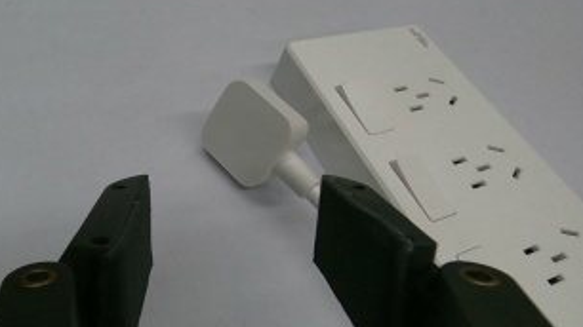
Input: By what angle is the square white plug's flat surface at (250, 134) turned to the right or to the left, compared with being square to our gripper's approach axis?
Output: 37° to the left
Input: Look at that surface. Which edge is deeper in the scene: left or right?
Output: the left edge
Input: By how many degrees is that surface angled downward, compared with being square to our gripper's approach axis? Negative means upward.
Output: 0
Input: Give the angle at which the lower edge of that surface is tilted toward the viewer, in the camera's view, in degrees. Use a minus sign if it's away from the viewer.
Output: -7
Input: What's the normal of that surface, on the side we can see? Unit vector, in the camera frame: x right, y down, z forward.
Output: x=-0.45, y=0.16, z=-0.88
